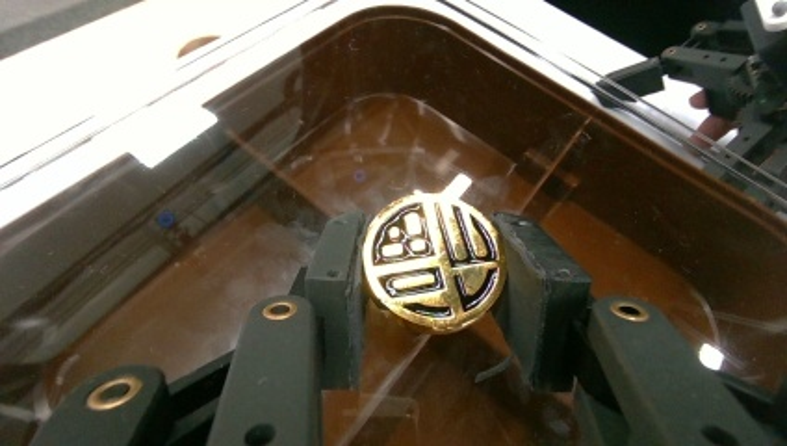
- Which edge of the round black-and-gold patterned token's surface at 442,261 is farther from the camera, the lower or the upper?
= Upper
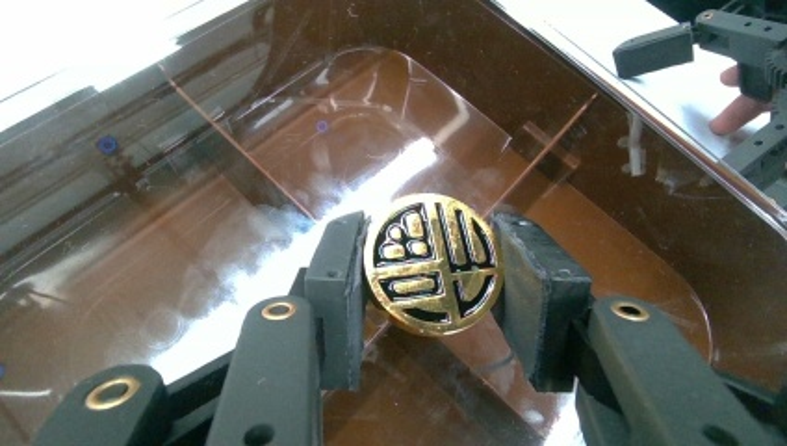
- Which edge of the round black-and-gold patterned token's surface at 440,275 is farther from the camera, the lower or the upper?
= Upper
